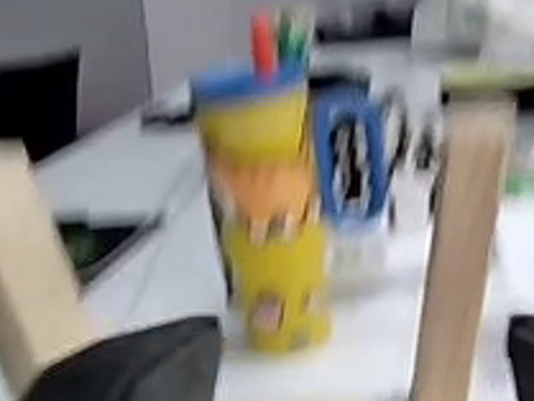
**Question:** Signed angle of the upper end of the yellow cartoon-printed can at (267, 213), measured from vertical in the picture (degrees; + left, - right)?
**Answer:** 11

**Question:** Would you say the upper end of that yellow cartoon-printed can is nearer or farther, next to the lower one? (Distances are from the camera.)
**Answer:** nearer

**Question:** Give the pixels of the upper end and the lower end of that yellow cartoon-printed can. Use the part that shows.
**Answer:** (239, 67) and (293, 350)

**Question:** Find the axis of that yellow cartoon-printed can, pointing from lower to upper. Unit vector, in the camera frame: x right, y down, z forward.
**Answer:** (-0.17, -0.93, -0.31)

